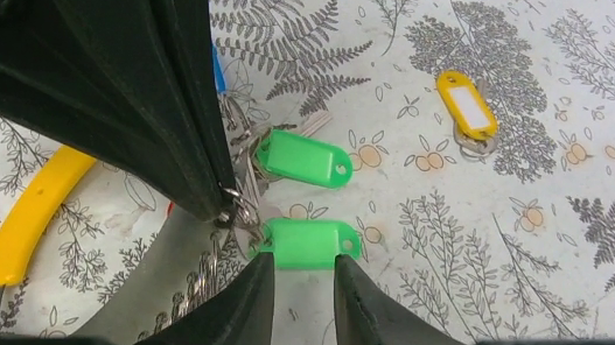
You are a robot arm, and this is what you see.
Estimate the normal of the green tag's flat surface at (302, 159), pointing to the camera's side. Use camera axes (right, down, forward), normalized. [0.21, -0.40, -0.89]
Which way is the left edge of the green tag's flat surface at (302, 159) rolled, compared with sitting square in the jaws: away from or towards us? Towards
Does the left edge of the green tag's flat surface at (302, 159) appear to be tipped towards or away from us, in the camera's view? Towards
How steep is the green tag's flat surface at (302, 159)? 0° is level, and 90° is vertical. 4°
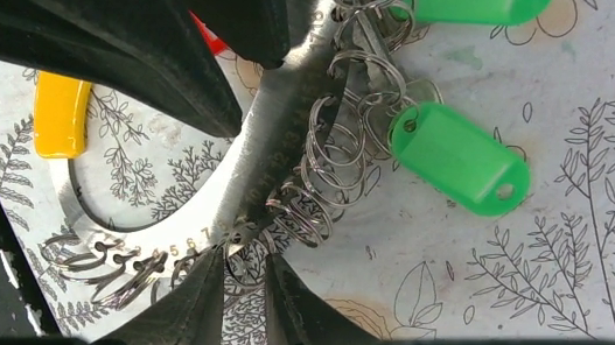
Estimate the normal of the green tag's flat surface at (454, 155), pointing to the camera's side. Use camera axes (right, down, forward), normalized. [0.04, 0.22, -0.98]
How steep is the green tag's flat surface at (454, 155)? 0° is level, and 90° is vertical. 2°
